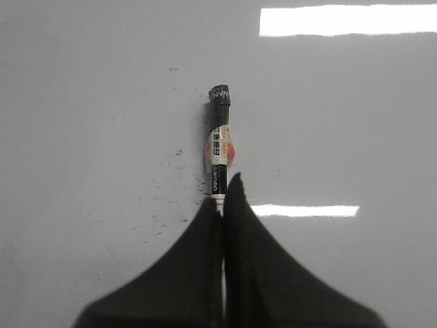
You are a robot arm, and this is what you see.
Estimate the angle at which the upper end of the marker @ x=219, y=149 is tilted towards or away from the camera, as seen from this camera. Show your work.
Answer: Ends: upper x=219, y=84; lower x=219, y=214
Axis, lower to upper (right, down, forward): x=0.00, y=-1.00, z=0.04
Result: Away by 5°.
